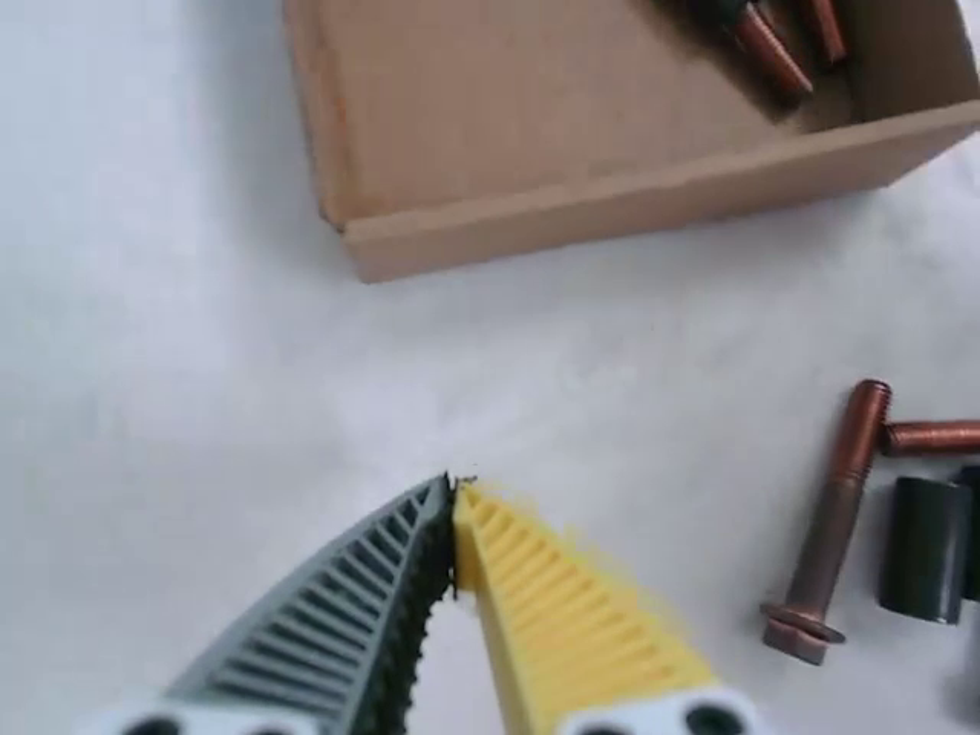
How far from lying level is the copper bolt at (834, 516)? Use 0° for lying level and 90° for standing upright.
5 deg.

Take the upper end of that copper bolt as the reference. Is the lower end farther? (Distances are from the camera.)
No.

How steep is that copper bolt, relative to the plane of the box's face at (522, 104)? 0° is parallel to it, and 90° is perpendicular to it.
4 deg.

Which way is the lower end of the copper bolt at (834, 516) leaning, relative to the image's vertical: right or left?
Left.

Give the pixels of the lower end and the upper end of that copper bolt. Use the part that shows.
(791, 654) and (876, 381)

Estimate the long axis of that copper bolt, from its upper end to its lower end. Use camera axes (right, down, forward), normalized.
(-0.42, 0.87, -0.26)

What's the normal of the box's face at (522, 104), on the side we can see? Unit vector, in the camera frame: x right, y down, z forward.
(0.06, -0.18, -0.98)

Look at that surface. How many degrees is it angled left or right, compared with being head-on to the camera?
Right by 7 deg.

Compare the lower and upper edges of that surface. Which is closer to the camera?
Lower.

